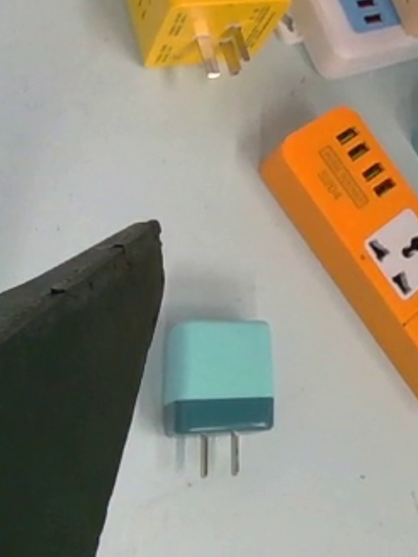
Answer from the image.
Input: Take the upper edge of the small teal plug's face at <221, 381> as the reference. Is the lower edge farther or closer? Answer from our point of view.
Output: Closer.
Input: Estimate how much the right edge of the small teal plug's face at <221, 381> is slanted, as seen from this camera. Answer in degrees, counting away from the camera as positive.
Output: 13
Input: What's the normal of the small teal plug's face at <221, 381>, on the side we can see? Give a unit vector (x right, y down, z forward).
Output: [0.20, -0.26, -0.94]
